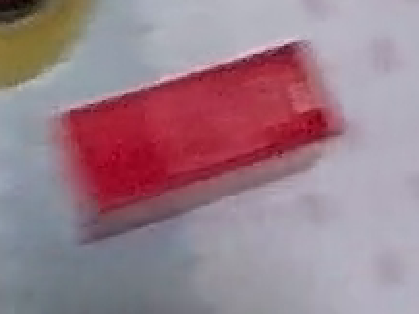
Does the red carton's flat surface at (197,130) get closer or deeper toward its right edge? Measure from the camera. Deeper.
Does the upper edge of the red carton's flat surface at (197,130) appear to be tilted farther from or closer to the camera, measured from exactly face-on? Farther from the camera.
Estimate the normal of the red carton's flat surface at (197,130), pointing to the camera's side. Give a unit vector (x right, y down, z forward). [0.19, -0.28, -0.94]
